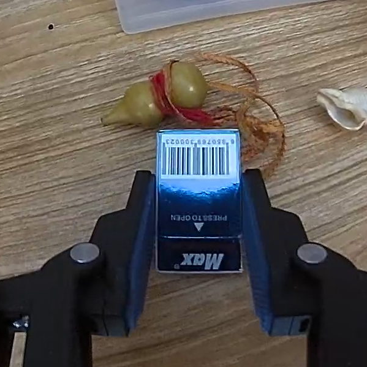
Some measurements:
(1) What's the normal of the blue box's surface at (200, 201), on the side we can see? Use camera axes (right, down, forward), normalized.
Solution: (-0.05, -0.03, -1.00)
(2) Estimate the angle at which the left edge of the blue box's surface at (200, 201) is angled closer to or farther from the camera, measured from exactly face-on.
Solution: 0°
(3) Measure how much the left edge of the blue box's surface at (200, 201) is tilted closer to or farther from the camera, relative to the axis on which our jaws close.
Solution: 1° farther from the camera
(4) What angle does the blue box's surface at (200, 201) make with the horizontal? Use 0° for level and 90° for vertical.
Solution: 19°
